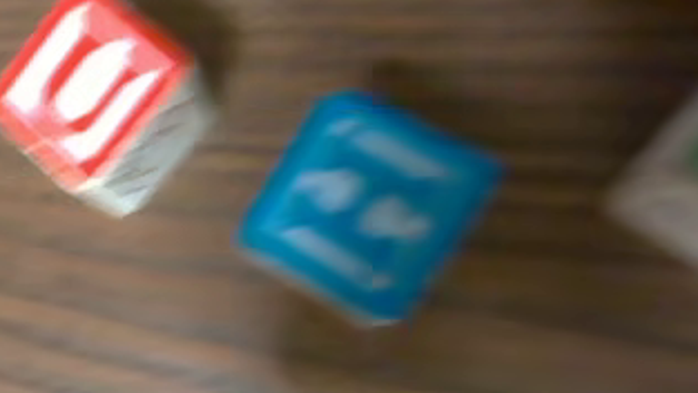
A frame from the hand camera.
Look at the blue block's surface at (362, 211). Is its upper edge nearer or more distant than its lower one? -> more distant
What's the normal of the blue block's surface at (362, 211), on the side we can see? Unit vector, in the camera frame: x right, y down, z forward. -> (0.00, -0.20, -0.98)
